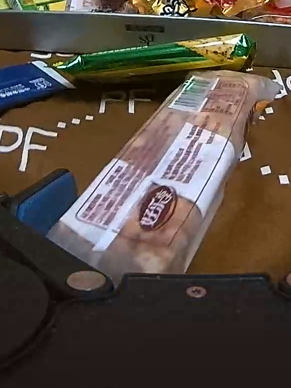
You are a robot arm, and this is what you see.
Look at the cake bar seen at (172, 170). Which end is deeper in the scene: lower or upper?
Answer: Upper
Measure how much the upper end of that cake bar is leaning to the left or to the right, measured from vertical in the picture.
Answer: 34° right
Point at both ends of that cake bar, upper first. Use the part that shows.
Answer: (243, 61) and (99, 277)
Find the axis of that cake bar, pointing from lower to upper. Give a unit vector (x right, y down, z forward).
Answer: [0.46, -0.65, 0.60]
